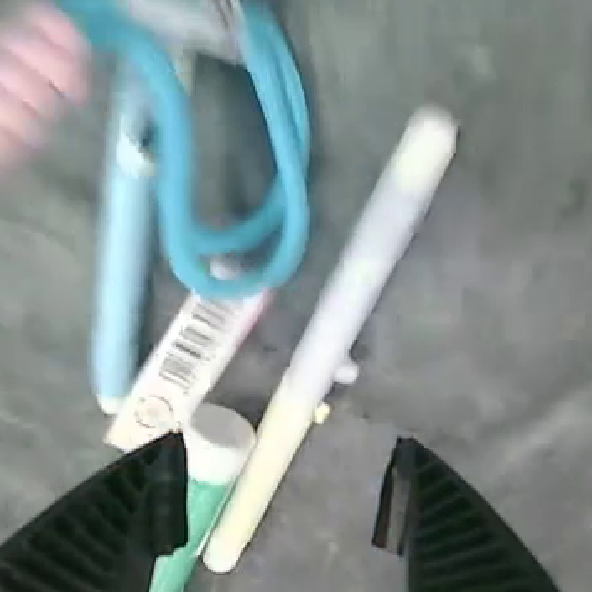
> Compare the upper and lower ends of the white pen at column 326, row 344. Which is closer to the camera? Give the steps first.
Ends: upper column 441, row 110; lower column 215, row 571
Axis, lower to upper (right, down, forward): [0.40, -0.87, -0.30]
Result: upper
